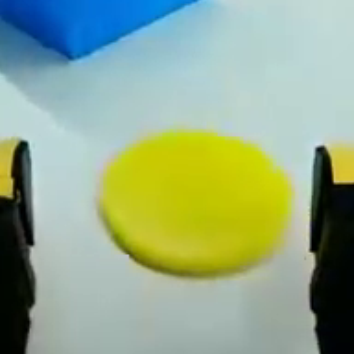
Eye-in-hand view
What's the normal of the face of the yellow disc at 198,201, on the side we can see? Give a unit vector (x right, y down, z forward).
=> (0.02, -0.65, -0.76)
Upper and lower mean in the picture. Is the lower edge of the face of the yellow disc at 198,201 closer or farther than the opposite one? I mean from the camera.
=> Closer.
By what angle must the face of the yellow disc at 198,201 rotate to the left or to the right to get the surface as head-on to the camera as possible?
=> Turn it left by 4°.
